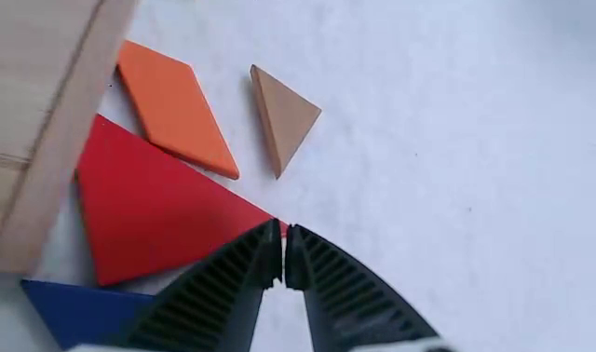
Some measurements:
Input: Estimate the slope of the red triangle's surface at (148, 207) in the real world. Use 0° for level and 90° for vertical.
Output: 3°
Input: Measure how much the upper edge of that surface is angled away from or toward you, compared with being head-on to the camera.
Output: 11° away
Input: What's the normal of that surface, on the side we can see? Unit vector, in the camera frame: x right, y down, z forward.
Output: [0.26, -0.26, -0.93]
